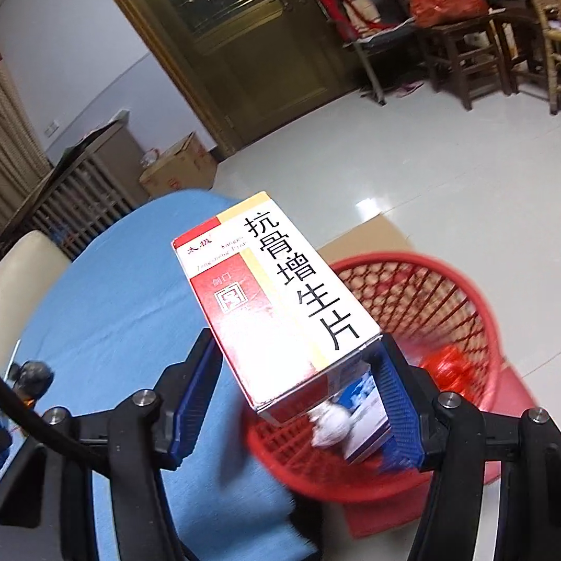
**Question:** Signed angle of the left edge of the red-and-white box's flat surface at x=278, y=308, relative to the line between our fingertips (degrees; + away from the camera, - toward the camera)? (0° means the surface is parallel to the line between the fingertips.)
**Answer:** 8

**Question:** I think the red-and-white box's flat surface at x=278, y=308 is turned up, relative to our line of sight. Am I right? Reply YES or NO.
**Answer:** YES

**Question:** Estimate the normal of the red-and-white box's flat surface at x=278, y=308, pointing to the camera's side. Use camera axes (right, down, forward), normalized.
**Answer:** x=-0.17, y=-0.50, z=-0.85

